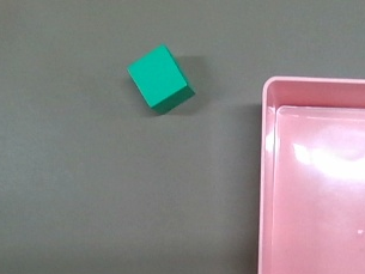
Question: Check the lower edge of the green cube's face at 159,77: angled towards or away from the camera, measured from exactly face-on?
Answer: towards

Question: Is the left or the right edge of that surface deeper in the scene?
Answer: left

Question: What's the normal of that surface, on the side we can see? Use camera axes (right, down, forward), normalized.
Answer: [-0.21, -0.08, -0.97]

